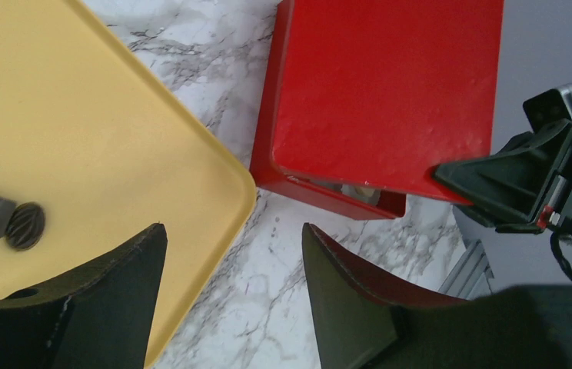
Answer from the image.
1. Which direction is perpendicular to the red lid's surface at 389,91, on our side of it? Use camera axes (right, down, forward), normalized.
x=0.22, y=-0.05, z=-0.97
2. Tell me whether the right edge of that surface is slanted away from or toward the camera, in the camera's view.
away from the camera
